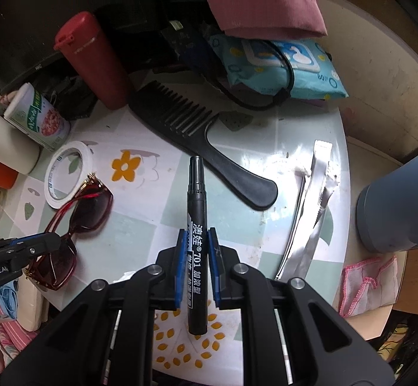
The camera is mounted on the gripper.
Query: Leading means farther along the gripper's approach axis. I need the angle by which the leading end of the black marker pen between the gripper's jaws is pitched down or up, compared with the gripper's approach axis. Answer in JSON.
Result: {"direction": "up", "degrees": 59}
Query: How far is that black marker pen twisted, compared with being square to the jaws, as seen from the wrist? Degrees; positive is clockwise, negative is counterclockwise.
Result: -1
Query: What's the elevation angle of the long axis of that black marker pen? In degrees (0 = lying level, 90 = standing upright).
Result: 2°
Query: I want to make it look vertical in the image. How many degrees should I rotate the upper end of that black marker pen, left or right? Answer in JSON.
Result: {"turn": "none", "degrees": 0}
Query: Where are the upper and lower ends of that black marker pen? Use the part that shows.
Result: [196, 156] and [198, 335]
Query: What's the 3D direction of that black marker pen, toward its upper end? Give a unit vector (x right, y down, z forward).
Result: (-0.03, -0.96, 0.26)
